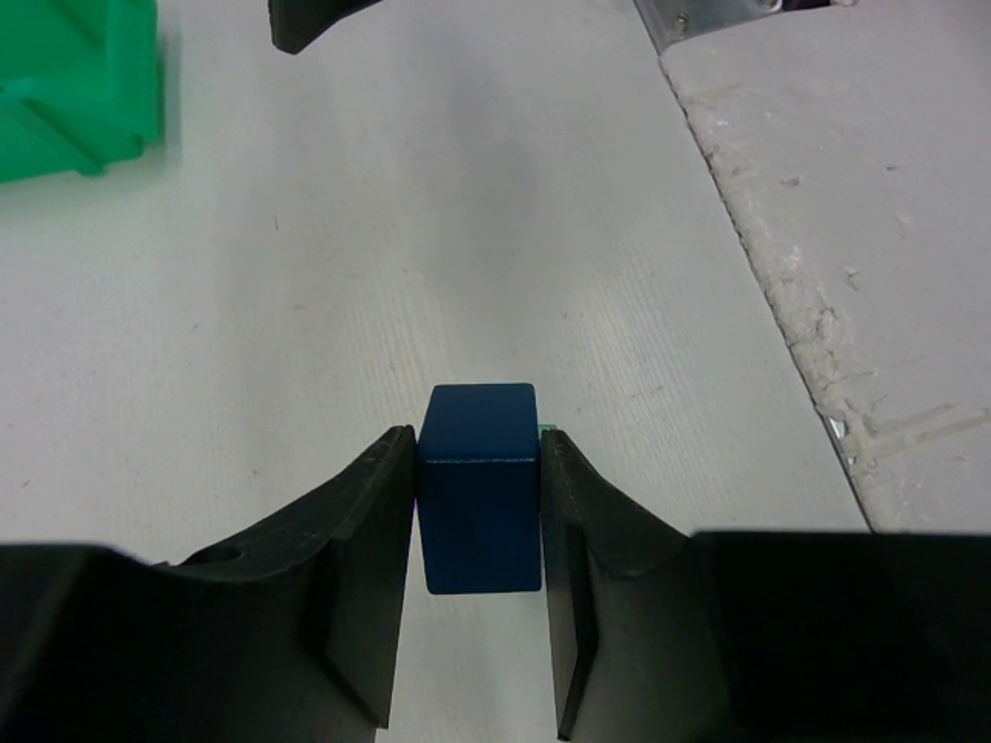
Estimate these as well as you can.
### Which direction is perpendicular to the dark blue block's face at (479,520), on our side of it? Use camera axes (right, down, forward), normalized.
[-0.05, 0.42, -0.91]

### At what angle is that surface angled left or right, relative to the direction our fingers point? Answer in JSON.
{"direction": "left", "degrees": 3}

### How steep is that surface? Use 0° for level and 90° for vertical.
43 degrees.

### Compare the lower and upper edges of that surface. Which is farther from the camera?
Lower.

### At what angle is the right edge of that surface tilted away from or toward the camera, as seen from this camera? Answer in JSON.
{"direction": "toward", "degrees": 5}

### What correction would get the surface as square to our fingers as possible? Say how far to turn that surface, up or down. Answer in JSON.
{"turn": "down", "degrees": 23}

